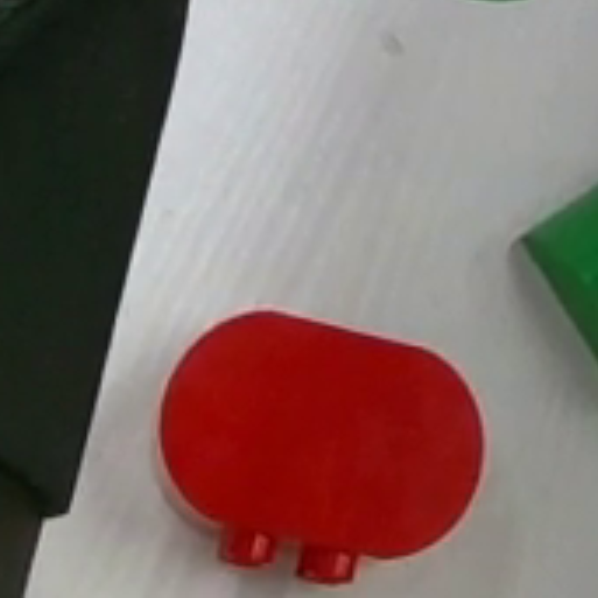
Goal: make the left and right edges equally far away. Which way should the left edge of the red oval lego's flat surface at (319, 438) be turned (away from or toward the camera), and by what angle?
Turn it away from the camera by 7°

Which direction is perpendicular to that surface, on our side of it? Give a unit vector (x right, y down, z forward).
[0.11, -0.17, -0.98]

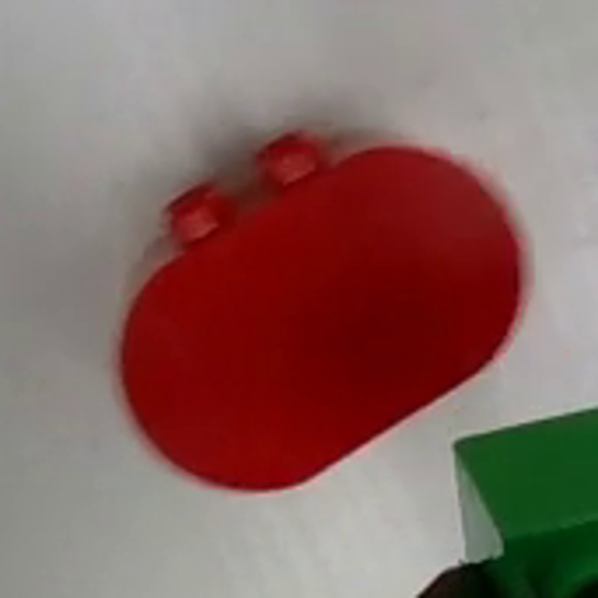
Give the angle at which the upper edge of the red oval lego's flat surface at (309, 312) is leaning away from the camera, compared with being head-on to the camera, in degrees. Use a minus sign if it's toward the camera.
-9

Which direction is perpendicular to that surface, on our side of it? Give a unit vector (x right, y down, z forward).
[0.09, 0.15, -0.99]

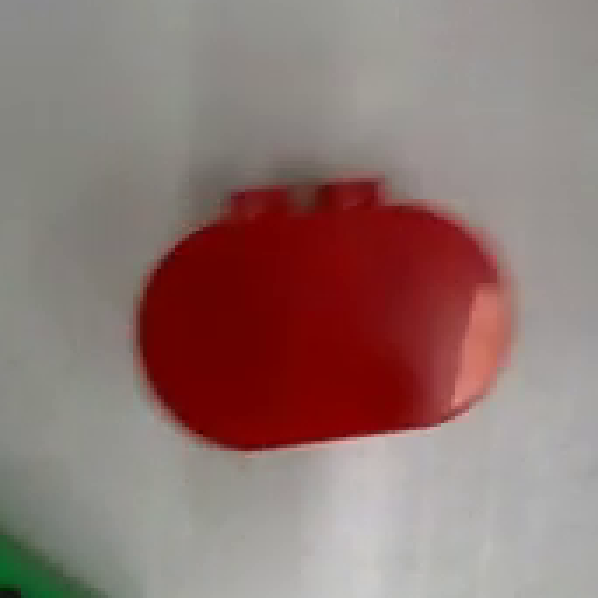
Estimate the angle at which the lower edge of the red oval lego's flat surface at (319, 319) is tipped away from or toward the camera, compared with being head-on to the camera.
Away by 3°

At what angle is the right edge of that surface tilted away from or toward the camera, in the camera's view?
Away by 8°

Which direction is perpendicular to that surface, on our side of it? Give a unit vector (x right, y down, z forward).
[0.13, 0.04, -0.99]

